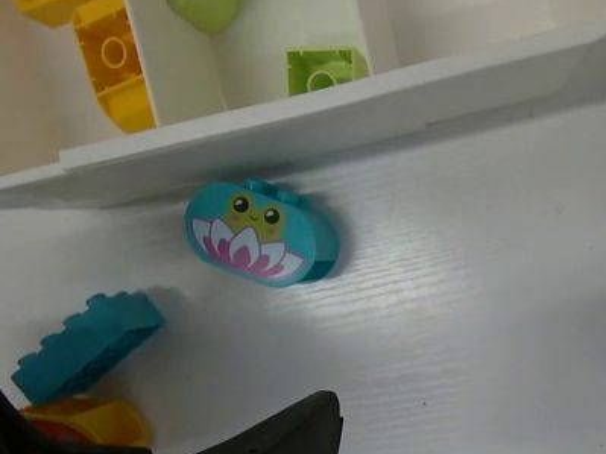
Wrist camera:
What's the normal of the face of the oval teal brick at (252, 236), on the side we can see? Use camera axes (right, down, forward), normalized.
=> x=-0.36, y=-0.04, z=-0.93
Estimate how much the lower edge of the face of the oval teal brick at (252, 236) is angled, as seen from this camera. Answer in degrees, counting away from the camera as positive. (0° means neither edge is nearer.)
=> -1
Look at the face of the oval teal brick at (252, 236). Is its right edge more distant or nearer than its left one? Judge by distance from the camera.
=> nearer
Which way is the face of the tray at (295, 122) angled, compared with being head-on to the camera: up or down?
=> down
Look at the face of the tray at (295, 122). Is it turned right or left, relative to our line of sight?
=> right
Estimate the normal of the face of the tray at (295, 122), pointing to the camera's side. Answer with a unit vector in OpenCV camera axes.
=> x=0.23, y=0.97, z=-0.06
